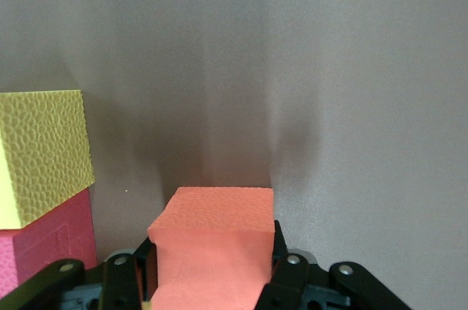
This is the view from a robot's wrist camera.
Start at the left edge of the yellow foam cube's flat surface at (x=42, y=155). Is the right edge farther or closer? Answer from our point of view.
farther
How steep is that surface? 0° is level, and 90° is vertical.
89 degrees
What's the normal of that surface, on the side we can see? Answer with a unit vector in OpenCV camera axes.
[0.99, -0.04, -0.10]
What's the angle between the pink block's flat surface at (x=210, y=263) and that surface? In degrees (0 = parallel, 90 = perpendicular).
90 degrees
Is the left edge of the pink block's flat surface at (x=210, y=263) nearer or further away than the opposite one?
further away
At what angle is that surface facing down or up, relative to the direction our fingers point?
4 degrees down
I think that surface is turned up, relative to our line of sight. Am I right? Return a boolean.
false
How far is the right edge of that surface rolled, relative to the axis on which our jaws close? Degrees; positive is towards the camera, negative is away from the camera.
4
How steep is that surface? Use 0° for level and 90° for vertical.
2 degrees
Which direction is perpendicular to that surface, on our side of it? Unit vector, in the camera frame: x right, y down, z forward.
[-0.09, 0.22, -0.97]
